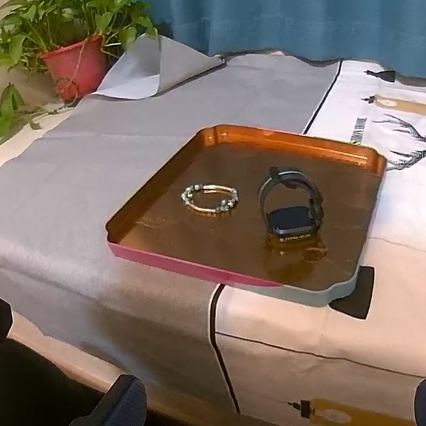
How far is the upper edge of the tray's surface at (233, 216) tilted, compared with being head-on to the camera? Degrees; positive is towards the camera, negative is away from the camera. -52
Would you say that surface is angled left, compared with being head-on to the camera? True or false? true
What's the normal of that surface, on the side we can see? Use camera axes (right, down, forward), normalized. [-0.15, -0.79, -0.60]
